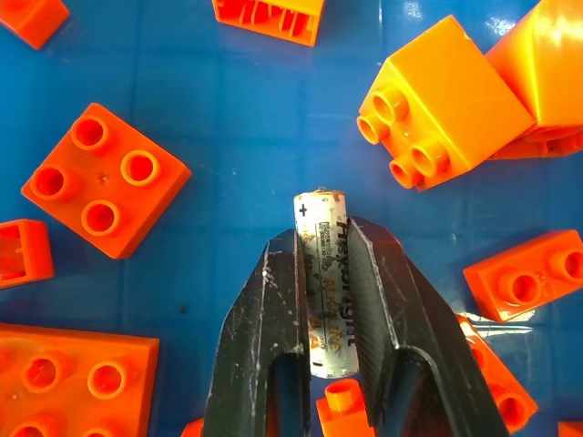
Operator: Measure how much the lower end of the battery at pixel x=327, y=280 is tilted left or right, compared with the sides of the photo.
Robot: Right by 4°
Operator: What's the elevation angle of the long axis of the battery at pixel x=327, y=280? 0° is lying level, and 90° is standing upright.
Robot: 4°
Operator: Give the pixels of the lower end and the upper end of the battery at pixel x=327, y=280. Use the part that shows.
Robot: x=334, y=378 and x=320, y=189
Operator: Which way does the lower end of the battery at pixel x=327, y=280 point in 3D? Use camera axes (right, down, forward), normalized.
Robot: (0.07, 0.99, -0.07)
